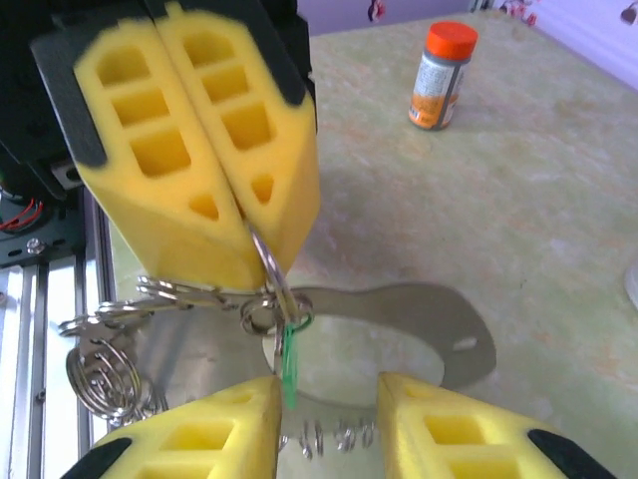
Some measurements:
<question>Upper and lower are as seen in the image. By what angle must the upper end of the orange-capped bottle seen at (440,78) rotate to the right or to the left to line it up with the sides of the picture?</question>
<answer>Turn it 16° left.</answer>
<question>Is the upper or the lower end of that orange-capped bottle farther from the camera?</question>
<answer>Lower.</answer>
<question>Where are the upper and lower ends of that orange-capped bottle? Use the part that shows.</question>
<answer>(456,22) and (426,128)</answer>
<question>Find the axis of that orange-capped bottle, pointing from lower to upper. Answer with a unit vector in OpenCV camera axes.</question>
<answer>[0.03, -0.63, -0.78]</answer>
